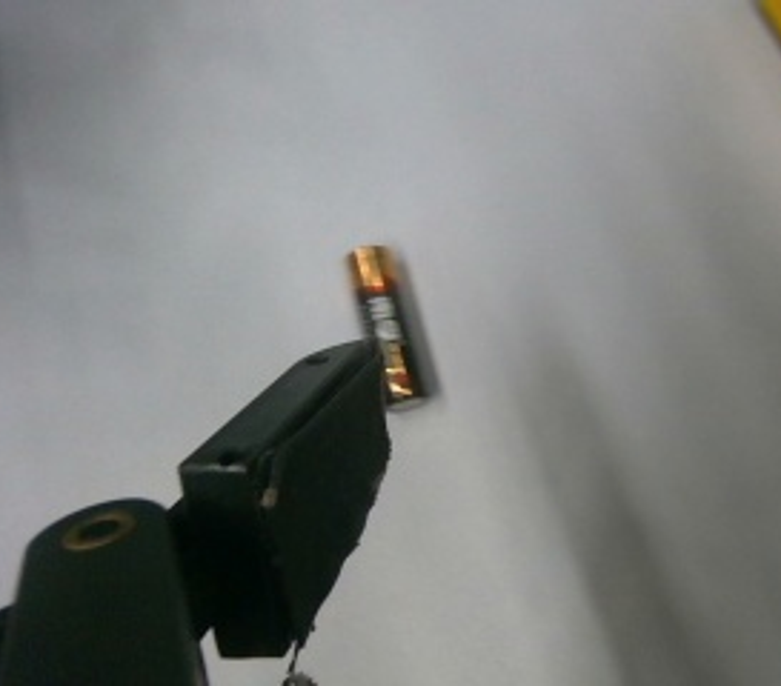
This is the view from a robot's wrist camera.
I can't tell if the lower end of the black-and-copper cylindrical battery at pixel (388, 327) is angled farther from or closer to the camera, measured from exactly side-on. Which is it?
Closer to the camera.

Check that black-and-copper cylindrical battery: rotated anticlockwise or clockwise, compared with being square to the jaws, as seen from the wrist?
Anticlockwise.

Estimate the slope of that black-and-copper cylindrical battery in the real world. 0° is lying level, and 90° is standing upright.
0 degrees.

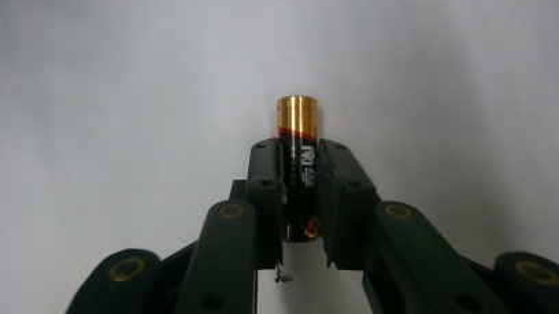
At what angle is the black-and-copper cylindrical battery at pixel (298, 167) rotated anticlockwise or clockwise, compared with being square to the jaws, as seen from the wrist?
0 degrees.

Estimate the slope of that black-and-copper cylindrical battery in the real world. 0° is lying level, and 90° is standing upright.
3 degrees.

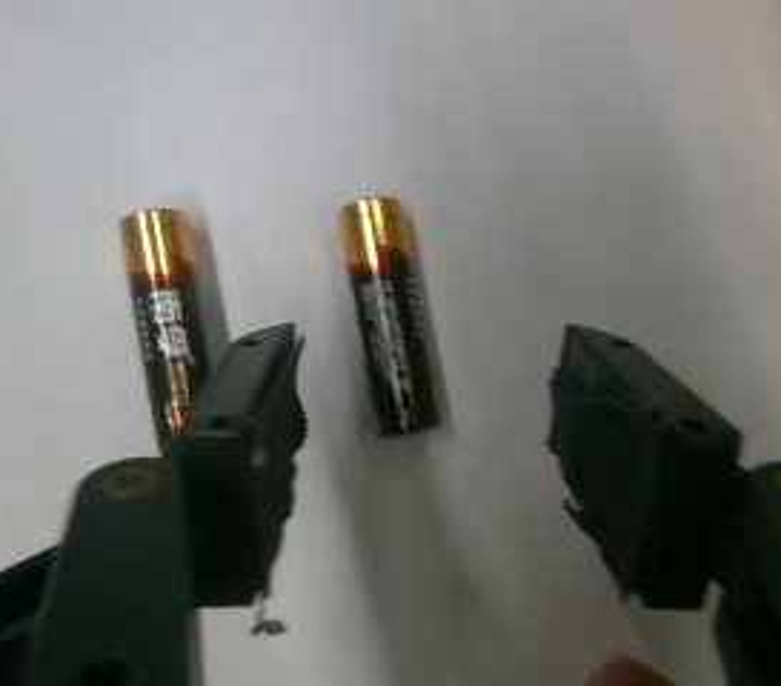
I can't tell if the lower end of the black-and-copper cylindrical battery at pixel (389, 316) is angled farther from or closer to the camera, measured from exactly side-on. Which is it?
Closer to the camera.

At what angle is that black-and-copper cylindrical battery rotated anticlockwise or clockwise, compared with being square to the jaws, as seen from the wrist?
Anticlockwise by 11 degrees.

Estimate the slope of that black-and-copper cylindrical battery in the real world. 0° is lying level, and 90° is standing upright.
2 degrees.

